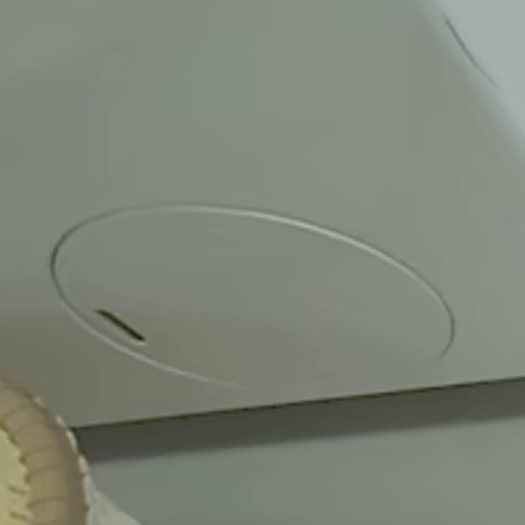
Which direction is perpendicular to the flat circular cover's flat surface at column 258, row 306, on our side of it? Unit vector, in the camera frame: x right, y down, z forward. [-0.17, 0.84, -0.52]
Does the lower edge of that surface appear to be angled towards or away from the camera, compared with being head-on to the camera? Away
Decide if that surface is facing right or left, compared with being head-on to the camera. Left
